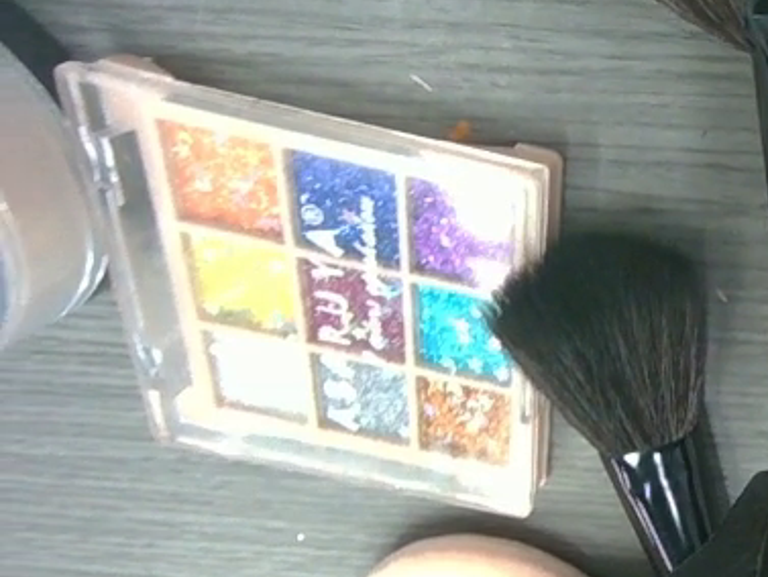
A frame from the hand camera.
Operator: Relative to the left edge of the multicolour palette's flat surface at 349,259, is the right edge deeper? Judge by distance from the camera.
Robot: no
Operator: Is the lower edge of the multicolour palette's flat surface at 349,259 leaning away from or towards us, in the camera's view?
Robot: away
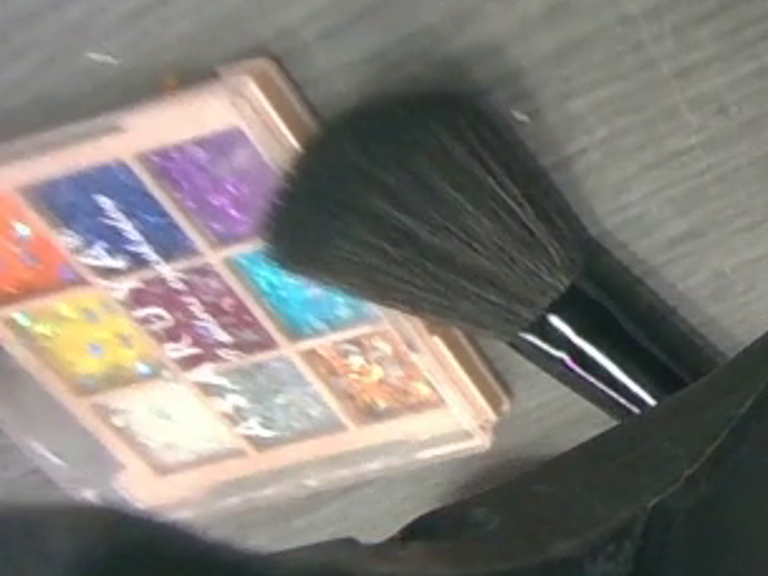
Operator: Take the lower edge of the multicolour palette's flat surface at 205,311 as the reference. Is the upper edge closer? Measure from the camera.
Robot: yes
